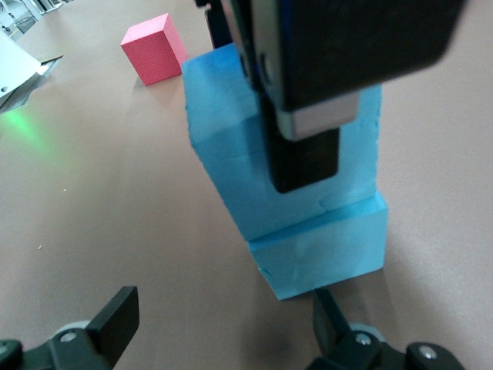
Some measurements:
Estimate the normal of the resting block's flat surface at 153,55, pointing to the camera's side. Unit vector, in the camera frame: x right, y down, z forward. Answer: (0.03, 0.67, -0.74)
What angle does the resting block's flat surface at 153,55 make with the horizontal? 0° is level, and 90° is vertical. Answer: 84°
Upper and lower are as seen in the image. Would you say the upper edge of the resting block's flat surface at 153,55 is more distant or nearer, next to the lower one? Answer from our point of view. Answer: nearer
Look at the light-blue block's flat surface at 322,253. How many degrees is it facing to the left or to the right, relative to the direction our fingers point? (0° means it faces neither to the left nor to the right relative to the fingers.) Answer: to the right by 11°
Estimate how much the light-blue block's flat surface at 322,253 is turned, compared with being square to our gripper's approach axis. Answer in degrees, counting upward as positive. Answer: -37
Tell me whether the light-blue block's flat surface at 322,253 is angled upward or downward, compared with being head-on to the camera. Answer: downward
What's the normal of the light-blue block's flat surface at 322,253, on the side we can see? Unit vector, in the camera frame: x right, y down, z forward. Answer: (0.16, 0.68, -0.72)
